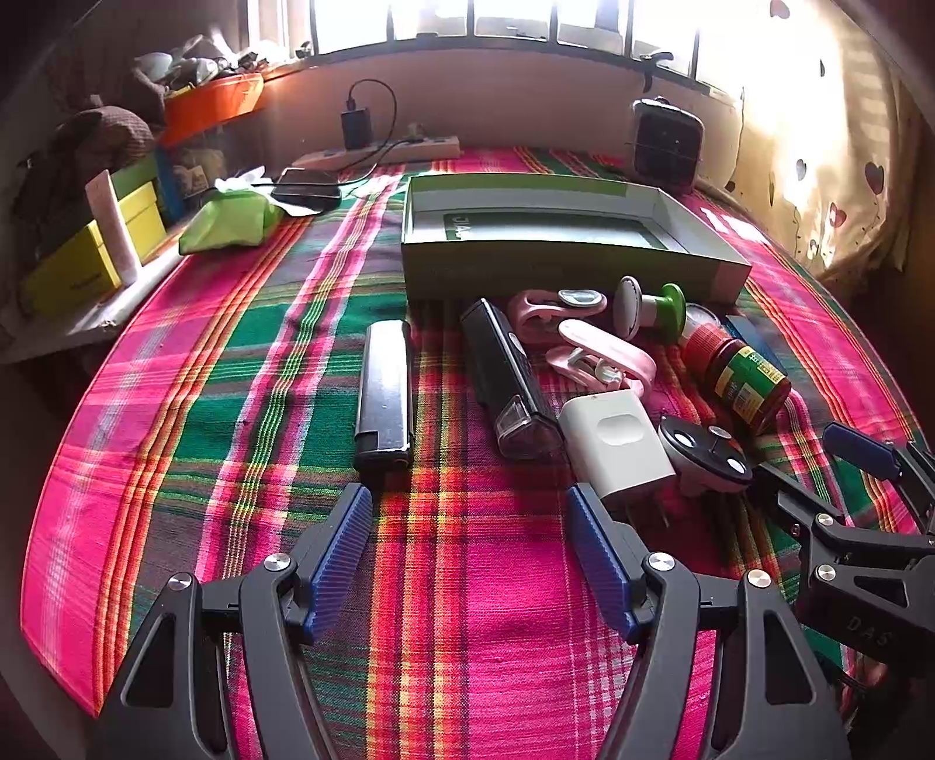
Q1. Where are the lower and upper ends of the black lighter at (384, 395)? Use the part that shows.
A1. (385, 471) and (386, 319)

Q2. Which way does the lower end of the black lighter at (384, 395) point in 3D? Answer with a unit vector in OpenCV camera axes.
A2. (0.15, 0.73, -0.67)

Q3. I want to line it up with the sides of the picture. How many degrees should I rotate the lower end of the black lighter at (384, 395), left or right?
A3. 0°

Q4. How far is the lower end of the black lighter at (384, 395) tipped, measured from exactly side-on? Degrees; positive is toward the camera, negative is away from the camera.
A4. 43

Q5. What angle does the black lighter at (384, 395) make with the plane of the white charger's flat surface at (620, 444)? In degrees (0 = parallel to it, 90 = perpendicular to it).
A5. 2°

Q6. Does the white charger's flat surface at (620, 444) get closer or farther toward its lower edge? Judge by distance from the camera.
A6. closer

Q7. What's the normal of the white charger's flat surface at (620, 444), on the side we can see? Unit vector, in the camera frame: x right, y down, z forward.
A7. (0.00, -0.65, -0.76)

